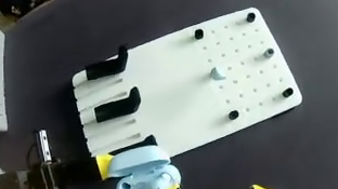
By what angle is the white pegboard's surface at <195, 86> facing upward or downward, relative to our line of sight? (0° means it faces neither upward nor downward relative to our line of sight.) 15° up.
